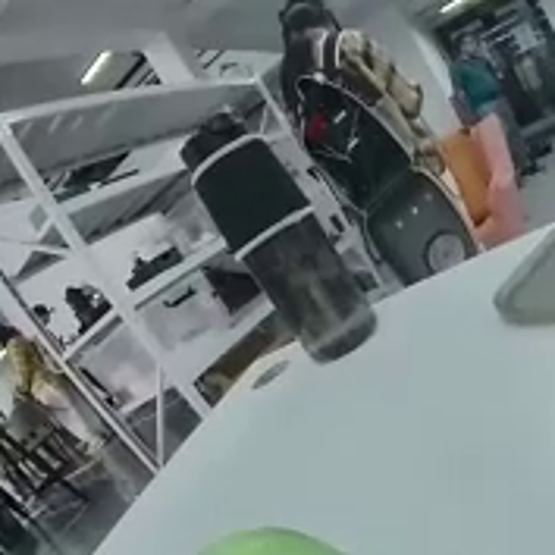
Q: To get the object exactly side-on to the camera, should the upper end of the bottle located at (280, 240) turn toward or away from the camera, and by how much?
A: 0 degrees
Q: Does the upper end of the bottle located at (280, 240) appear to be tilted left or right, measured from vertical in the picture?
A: Left
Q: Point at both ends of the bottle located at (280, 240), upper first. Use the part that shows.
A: (203, 123) and (353, 350)
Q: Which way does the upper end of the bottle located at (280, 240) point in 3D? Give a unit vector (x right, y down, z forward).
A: x=-0.56, y=-0.83, z=-0.06
